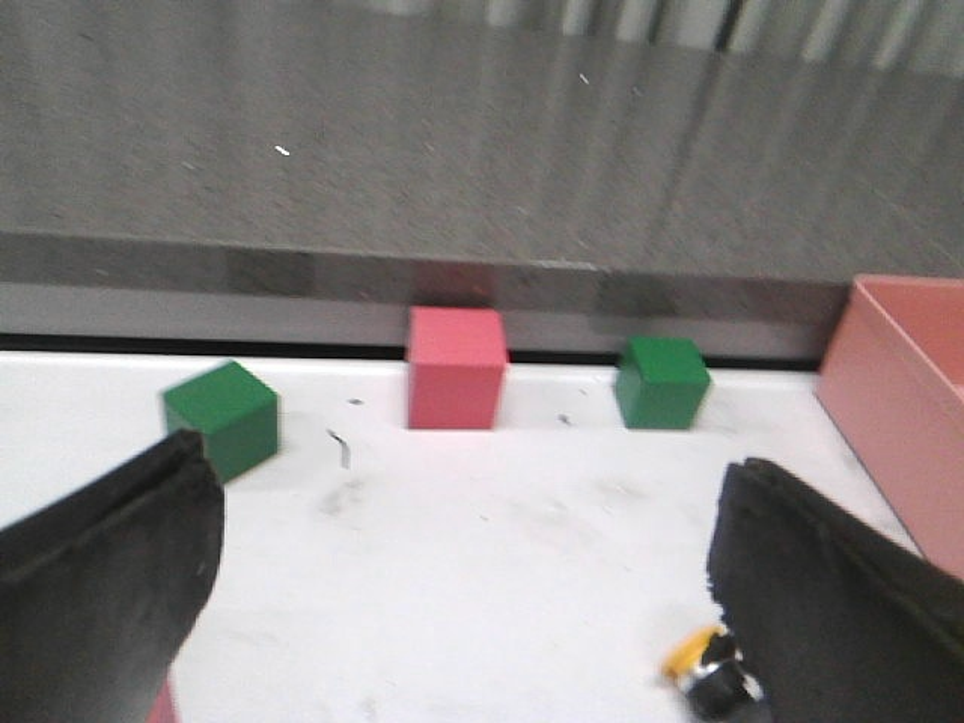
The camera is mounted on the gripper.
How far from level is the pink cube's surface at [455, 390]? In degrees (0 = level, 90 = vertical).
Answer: 90°.
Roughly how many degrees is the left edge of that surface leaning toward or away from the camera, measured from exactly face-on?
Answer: 5° toward.
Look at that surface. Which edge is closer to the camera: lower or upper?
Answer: Upper.
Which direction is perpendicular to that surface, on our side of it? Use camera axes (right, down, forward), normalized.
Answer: (0.09, 0.65, -0.75)
